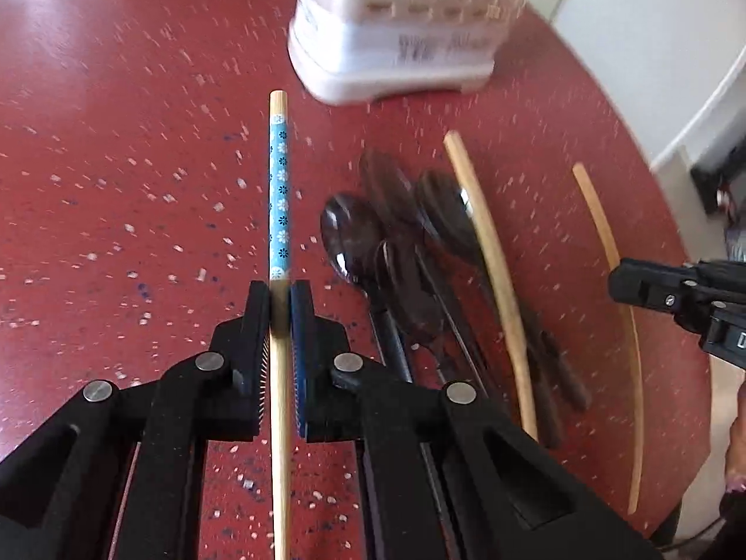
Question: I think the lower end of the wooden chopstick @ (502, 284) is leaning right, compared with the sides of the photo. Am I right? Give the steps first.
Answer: Ends: lower (530, 441); upper (448, 132)
Result: yep

